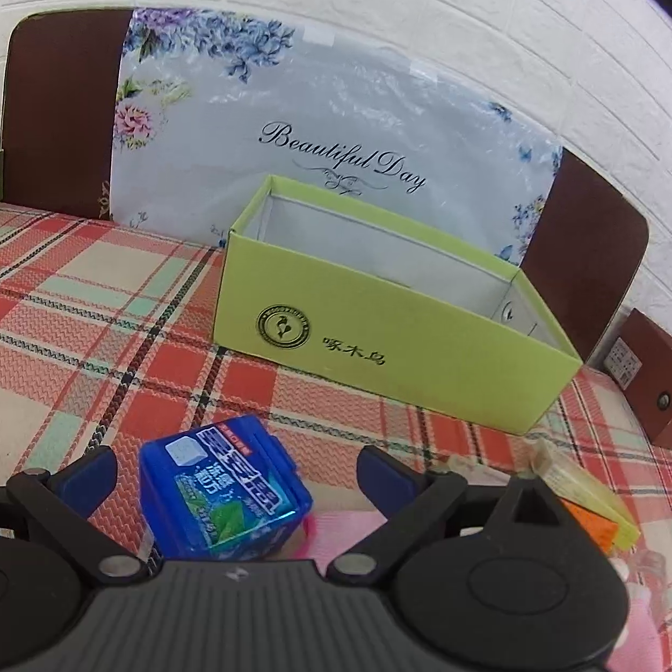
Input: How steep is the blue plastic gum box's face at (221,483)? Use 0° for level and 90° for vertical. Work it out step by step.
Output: Normal (right, down, forward): (0.30, -0.74, -0.59)
Up: (0.34, -0.77, -0.54)
Result: 4°.
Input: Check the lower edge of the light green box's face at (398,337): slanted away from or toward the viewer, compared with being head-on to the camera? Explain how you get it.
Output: Normal (right, down, forward): (-0.03, 0.59, -0.81)
Result: Away from the viewer.
